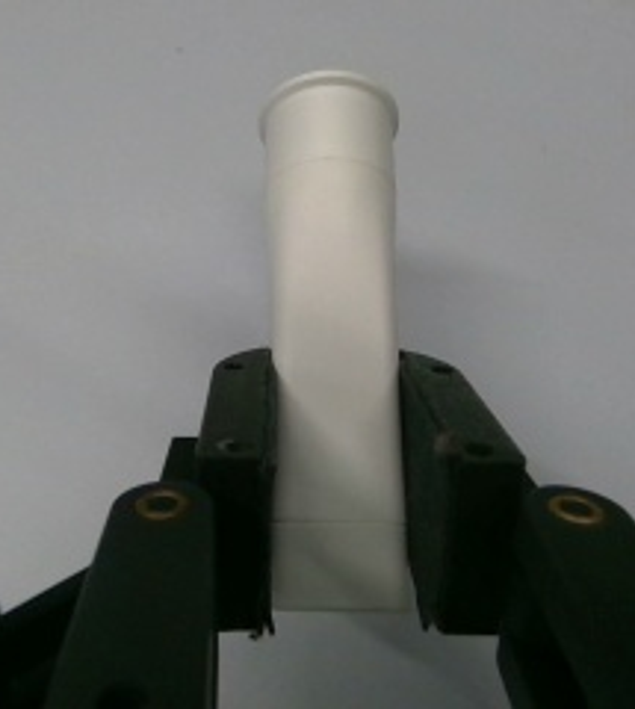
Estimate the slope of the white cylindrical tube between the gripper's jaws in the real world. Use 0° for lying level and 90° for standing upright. 12°.
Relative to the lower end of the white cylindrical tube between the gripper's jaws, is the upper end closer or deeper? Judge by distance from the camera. Deeper.
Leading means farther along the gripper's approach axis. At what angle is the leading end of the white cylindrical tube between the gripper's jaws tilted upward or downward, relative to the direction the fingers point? 55° up.
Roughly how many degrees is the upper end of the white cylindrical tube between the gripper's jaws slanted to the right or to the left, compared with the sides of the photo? 1° left.
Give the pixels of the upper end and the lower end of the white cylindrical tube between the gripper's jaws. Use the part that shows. x=333, y=71 and x=339, y=609
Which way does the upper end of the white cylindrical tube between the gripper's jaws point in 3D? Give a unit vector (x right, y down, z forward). [0.00, -0.95, 0.30]
